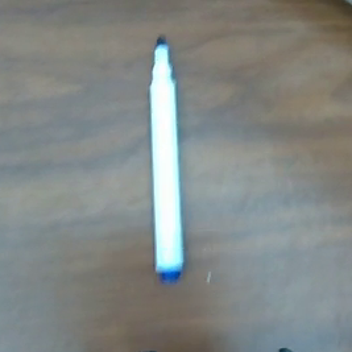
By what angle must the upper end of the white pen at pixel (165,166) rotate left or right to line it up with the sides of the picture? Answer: turn it right by 3 degrees
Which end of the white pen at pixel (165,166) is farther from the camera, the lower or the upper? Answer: upper
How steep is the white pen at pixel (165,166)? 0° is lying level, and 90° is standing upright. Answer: 1 degree
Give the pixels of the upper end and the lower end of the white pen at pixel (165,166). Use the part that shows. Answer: (159,37) and (171,282)
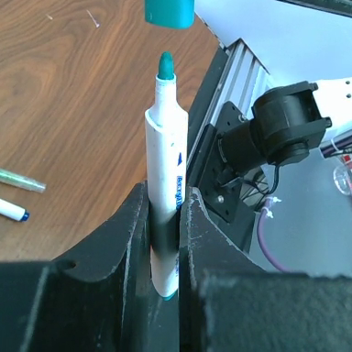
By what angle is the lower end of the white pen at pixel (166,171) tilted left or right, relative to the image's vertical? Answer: left by 1 degree
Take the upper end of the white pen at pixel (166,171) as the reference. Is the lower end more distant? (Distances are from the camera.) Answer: yes
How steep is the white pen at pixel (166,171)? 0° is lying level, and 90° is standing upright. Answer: 44 degrees
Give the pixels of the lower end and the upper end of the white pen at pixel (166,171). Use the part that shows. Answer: (164,298) and (167,52)
